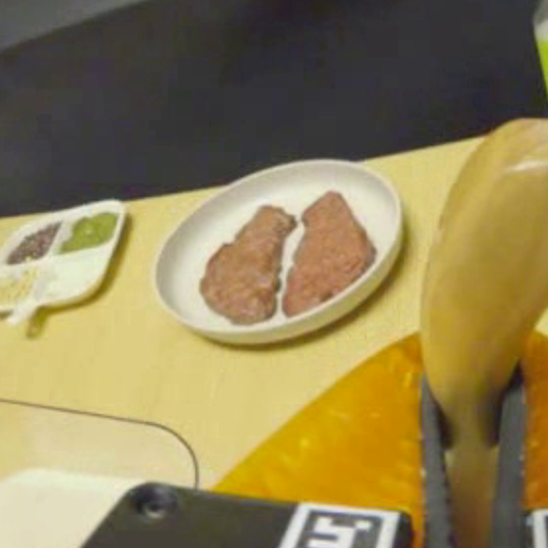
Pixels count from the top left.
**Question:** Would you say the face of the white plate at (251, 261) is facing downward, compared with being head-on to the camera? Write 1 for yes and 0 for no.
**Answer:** 0

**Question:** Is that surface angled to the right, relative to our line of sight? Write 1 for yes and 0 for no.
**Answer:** 0

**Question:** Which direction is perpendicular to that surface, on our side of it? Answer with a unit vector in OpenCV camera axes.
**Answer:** x=-0.42, y=-0.65, z=-0.63

